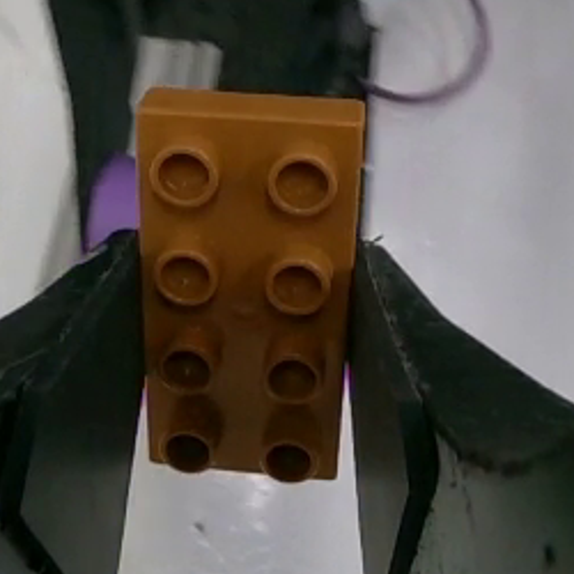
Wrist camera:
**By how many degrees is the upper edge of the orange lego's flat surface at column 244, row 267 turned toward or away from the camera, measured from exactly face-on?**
30 degrees toward the camera.

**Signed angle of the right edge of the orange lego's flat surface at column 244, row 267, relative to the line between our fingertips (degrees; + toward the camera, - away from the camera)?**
2

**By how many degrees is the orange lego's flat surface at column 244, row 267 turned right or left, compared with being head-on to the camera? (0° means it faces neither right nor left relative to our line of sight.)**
6 degrees left.

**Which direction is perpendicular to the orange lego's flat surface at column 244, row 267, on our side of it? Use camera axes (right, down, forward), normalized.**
[-0.04, 0.51, -0.86]

